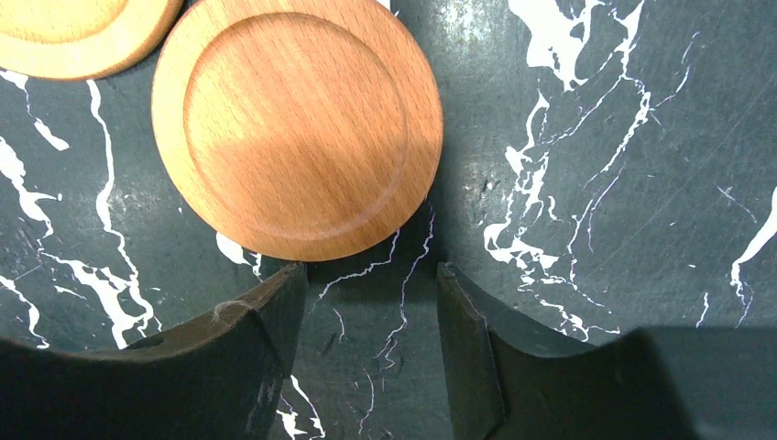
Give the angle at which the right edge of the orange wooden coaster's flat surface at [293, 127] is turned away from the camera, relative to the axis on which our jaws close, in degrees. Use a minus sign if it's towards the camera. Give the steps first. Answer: Normal (right, down, forward): x=-0.02, y=0.42, z=-0.91
Line between the fingertips: x=1.00, y=-0.01, z=0.01
Result: -2
